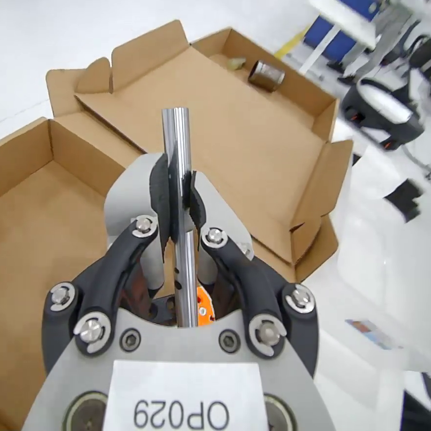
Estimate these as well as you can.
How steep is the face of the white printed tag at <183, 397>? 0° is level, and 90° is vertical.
25°
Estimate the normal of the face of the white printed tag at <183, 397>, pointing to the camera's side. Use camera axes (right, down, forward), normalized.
[0.10, -0.67, -0.73]
